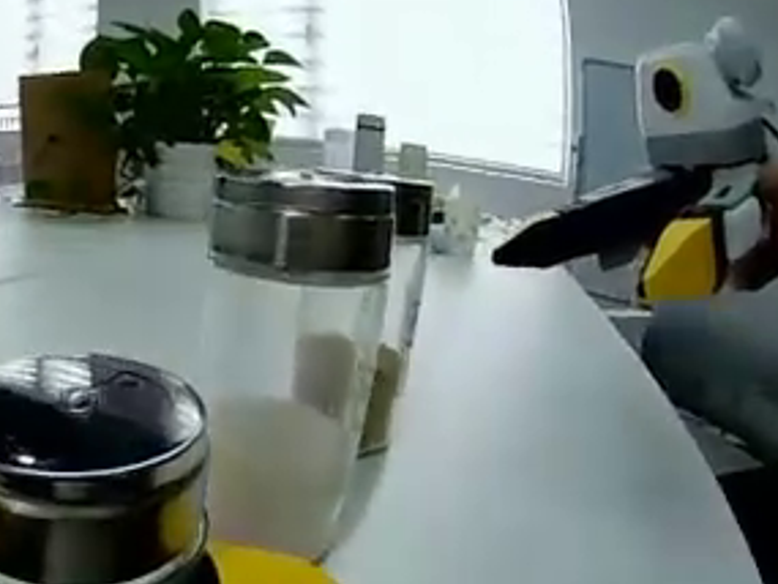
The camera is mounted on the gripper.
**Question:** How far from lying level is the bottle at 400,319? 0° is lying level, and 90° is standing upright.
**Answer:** 90°

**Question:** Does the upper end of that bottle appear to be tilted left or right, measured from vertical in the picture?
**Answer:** right

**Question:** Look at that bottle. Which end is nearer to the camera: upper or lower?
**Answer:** the upper end

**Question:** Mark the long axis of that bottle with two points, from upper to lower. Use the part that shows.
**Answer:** 418,180 and 370,455

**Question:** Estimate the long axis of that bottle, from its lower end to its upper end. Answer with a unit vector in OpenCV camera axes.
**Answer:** (0.15, -0.96, -0.22)

